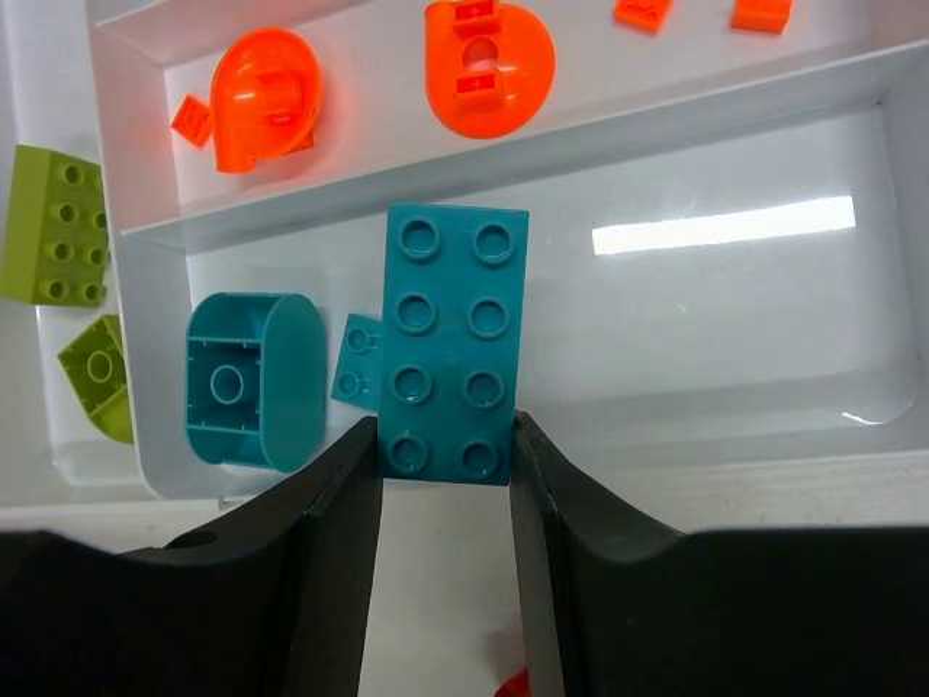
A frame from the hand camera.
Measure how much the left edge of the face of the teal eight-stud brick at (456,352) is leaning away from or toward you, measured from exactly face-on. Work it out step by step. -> Normal (right, down, forward): x=0.00, y=0.11, z=-0.99
Result: 1° away
